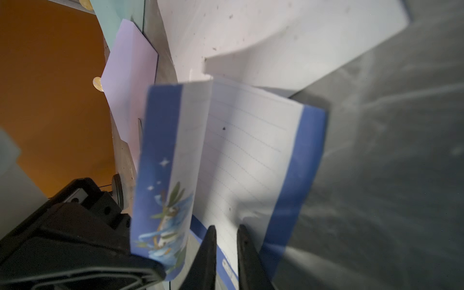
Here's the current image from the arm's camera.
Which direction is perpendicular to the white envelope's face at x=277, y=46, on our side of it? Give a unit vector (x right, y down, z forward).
[-0.72, 0.13, -0.68]
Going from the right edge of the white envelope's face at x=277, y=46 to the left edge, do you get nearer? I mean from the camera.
No
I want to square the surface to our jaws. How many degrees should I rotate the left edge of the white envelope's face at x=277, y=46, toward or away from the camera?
Turn it toward the camera by 47°
